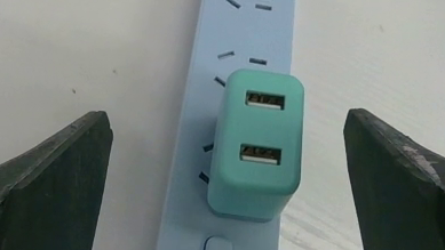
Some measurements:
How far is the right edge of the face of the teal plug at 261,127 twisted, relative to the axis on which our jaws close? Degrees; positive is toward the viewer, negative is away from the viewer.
-6

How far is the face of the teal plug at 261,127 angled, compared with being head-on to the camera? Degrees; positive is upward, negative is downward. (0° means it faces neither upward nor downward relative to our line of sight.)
21

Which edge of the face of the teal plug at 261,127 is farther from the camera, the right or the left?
right

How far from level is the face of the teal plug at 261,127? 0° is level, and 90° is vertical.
2°

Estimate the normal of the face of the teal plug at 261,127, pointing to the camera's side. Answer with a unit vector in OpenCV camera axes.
(0.09, -0.35, -0.93)

